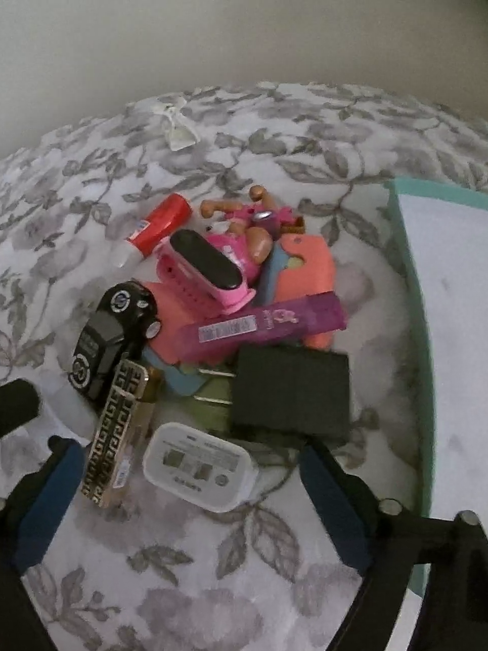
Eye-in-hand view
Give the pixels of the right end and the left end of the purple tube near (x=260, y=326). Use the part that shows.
(x=344, y=307) and (x=175, y=346)
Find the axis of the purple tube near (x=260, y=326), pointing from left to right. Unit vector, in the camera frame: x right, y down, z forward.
[0.97, -0.23, -0.04]
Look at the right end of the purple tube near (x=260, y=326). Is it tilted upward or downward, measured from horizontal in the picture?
upward
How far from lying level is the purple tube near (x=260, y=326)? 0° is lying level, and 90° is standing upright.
0 degrees
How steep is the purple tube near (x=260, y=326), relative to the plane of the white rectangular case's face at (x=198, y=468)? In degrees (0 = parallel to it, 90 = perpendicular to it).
0 degrees
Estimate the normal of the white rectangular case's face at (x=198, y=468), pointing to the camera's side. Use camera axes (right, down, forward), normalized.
[-0.13, -0.42, -0.90]
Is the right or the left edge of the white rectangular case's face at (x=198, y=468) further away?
the left edge
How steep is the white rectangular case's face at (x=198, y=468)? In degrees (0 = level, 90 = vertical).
2 degrees
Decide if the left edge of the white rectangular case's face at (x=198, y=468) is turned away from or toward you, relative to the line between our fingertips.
away from me
